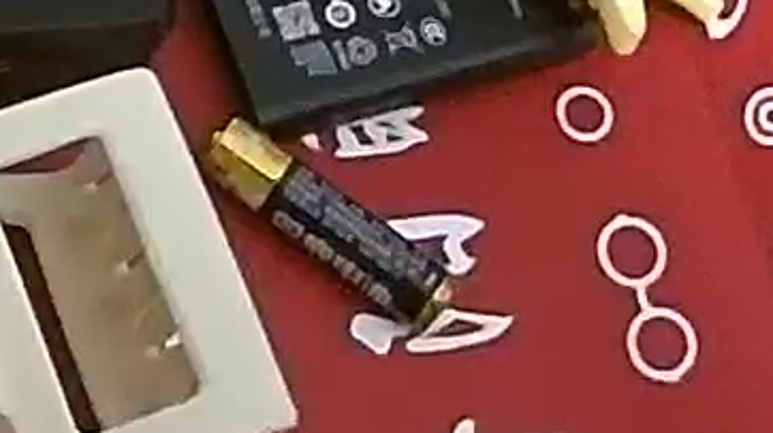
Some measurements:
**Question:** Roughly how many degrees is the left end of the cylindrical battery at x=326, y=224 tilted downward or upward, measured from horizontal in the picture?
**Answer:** 37° upward

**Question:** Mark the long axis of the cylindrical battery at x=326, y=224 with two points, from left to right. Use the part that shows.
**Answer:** x=211, y=138 and x=440, y=310

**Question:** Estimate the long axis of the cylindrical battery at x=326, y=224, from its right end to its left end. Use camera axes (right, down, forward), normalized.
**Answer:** x=-0.80, y=-0.59, z=-0.01

